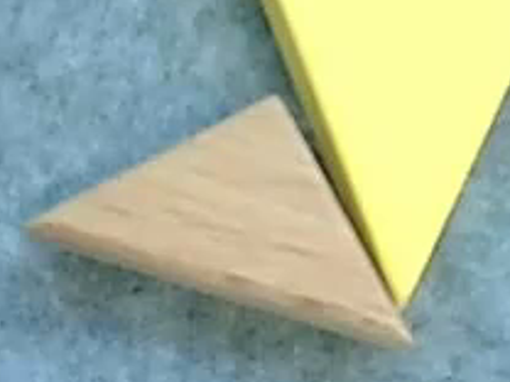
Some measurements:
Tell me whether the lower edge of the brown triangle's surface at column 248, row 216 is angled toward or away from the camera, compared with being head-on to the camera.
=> toward
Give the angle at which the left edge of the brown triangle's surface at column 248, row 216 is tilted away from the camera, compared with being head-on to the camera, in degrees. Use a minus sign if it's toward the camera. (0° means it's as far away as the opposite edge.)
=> -5
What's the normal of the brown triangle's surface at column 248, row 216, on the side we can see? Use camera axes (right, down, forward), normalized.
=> (0.09, -0.30, -0.95)
